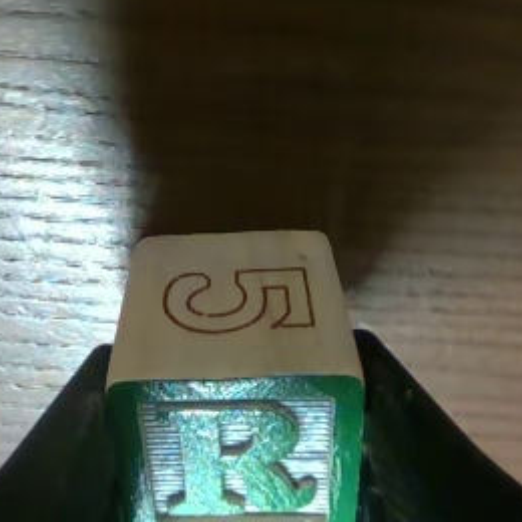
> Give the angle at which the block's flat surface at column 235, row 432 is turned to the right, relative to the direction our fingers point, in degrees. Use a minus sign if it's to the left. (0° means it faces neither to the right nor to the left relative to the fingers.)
0
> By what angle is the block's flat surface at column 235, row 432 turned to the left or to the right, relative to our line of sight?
0°
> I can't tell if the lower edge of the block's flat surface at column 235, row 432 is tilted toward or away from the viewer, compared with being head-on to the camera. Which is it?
away
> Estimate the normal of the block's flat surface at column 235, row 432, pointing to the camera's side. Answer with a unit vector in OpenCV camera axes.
(0.04, 0.49, -0.87)
